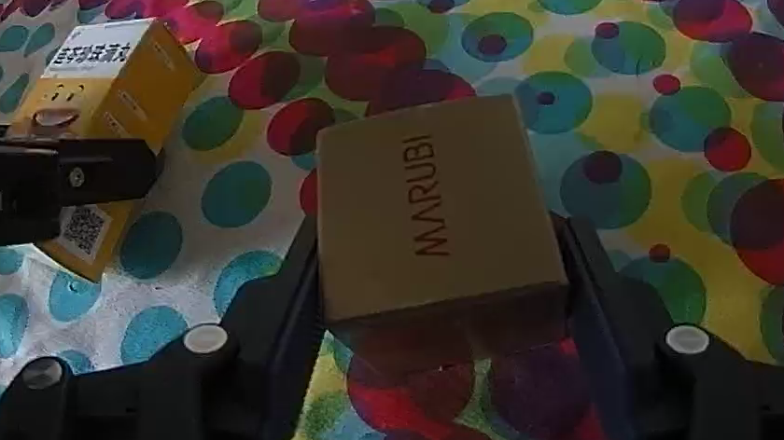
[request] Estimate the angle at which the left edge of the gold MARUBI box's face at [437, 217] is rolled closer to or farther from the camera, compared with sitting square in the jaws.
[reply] Farther from the camera by 6 deg.
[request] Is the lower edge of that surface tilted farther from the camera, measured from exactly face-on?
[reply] No.
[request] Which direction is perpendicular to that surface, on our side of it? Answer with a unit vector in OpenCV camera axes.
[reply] (-0.17, -0.44, -0.88)
